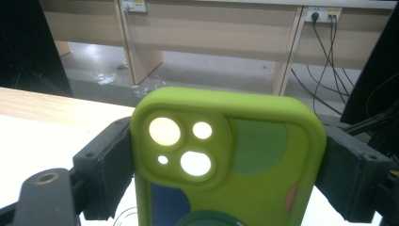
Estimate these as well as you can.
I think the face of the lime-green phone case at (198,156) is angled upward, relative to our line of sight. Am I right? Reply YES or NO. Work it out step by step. Normal (right, down, forward): [-0.10, 0.30, -0.95]
Result: NO
